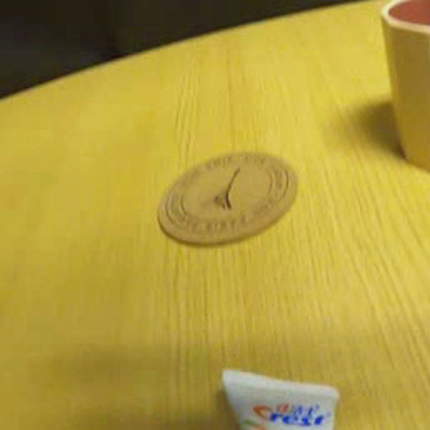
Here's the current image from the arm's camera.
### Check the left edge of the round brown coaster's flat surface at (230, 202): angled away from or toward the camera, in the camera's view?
Away

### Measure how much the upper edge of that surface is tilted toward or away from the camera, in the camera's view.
50° away

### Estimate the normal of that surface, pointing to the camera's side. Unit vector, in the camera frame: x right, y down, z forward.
(-0.29, -0.73, -0.62)

